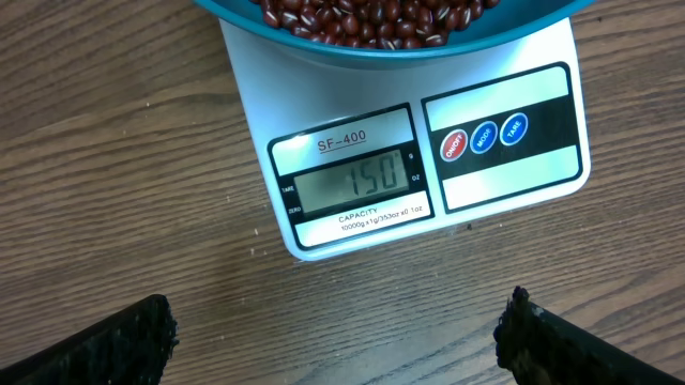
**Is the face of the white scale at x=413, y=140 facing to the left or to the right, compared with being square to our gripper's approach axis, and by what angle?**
0 degrees

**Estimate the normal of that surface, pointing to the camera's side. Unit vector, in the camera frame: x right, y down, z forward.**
(0.00, 0.16, -0.99)

